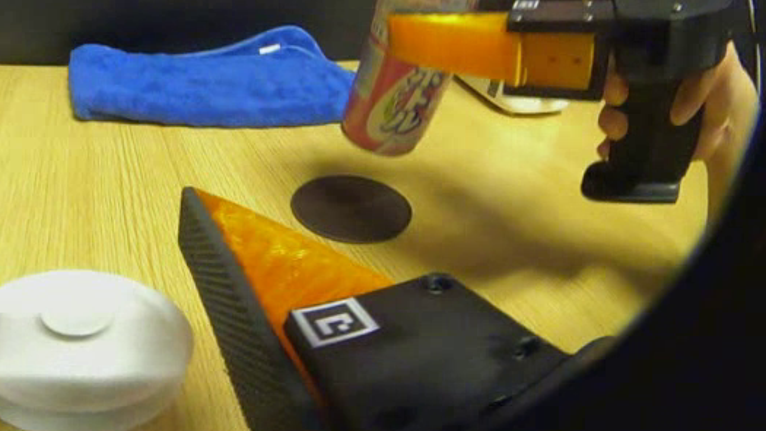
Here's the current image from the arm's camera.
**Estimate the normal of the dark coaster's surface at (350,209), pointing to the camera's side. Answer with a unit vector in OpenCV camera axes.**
(0.29, -0.76, -0.58)

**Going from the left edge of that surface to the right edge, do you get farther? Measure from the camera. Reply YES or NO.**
YES

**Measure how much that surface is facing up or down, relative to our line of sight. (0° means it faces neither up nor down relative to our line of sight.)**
up by 53°

